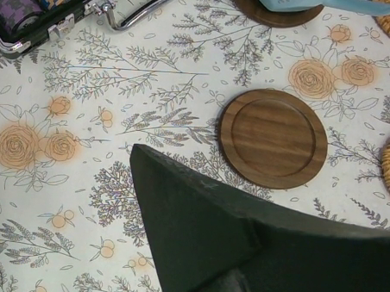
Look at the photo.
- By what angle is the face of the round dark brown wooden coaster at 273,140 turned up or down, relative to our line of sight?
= up by 12°
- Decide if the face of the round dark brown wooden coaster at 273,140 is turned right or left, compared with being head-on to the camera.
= right
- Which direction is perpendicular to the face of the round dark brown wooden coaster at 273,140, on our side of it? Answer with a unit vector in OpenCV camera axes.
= [0.30, -0.16, -0.94]
